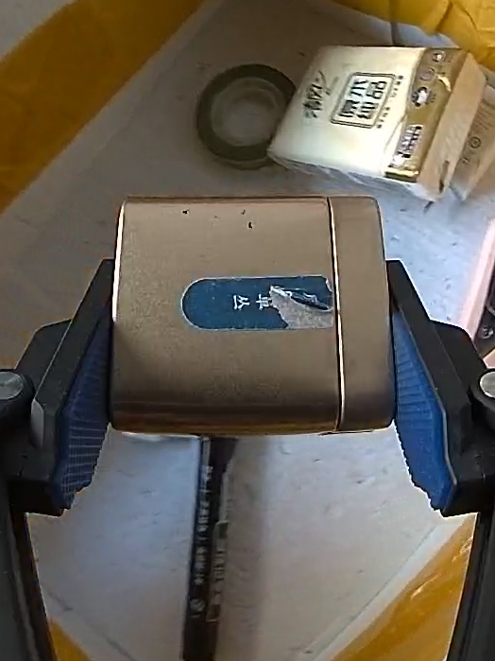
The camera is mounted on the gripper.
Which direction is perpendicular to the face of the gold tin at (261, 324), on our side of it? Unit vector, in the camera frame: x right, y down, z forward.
[0.01, -0.20, -0.98]

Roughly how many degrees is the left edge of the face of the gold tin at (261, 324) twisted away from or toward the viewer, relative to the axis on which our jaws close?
toward by 1 deg

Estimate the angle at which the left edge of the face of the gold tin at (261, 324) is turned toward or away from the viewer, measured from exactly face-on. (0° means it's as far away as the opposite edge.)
toward by 2 deg

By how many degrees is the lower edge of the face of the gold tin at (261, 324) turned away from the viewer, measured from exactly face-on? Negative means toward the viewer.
-12

